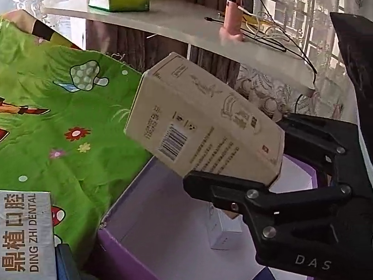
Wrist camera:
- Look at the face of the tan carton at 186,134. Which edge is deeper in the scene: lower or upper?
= The lower edge.
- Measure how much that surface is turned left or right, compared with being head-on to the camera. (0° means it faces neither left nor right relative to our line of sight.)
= 22° left.
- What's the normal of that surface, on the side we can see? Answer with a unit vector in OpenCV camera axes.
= (-0.33, 0.48, -0.81)
